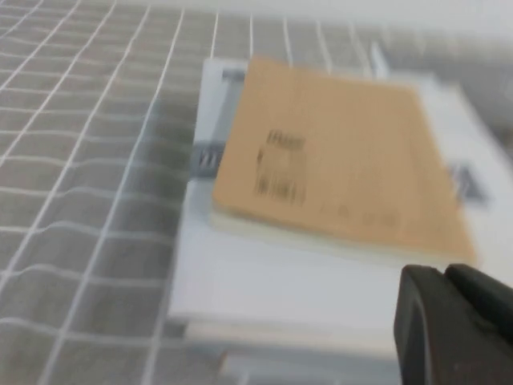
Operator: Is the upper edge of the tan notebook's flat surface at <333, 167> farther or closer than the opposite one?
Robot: Farther
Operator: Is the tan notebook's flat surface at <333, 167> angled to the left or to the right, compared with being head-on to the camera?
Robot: Right
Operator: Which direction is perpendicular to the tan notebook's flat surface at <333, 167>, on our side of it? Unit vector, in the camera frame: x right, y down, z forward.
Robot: (0.18, -0.78, -0.60)
